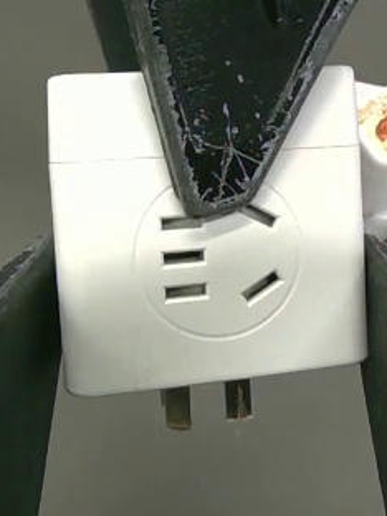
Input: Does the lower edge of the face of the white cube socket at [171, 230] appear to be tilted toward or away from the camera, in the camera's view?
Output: away
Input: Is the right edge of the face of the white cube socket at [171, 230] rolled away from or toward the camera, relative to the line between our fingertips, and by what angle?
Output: away by 8°
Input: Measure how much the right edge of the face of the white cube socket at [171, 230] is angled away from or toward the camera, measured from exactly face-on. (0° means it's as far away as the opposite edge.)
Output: away by 4°
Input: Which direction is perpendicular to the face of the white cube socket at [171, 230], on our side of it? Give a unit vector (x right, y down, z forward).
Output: x=0.09, y=0.19, z=-0.98
